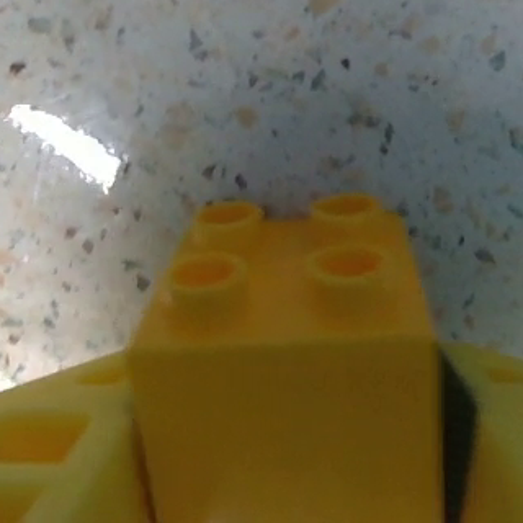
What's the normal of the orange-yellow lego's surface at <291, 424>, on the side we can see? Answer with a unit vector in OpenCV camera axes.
[-0.05, 0.48, -0.88]
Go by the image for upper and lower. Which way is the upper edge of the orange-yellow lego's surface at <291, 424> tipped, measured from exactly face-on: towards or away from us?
Towards
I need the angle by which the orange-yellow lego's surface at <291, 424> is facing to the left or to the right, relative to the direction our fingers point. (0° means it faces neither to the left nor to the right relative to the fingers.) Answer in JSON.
{"direction": "none", "degrees": 0}
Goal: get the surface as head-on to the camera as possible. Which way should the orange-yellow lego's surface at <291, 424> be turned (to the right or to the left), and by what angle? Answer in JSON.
{"turn": "right", "degrees": 1}
